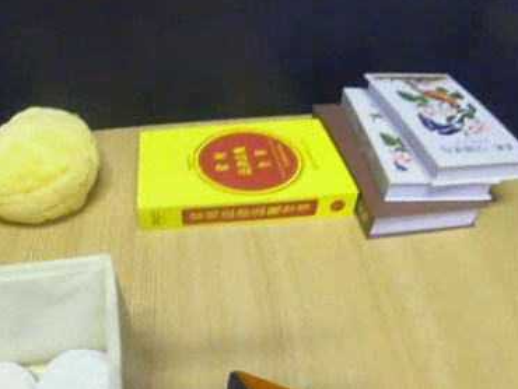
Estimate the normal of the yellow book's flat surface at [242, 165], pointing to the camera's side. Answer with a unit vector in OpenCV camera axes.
x=0.04, y=-0.75, z=-0.66

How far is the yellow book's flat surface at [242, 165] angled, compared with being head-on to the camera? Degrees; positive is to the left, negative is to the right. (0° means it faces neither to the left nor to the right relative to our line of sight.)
-1

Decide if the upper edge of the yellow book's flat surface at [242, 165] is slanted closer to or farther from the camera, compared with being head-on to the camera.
Farther.

